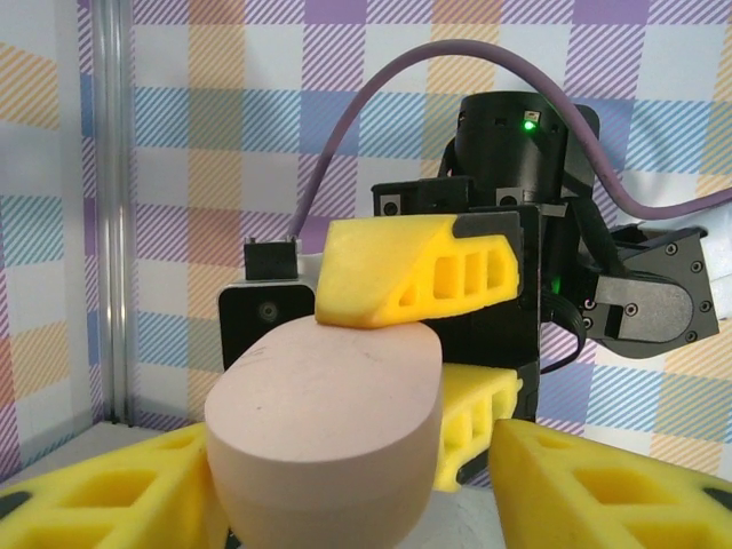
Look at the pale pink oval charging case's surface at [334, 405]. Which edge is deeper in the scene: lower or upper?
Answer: Upper.
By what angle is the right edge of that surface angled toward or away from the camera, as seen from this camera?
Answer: Away by 1°.
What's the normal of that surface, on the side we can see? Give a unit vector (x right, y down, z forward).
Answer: x=0.04, y=-0.95, z=-0.31
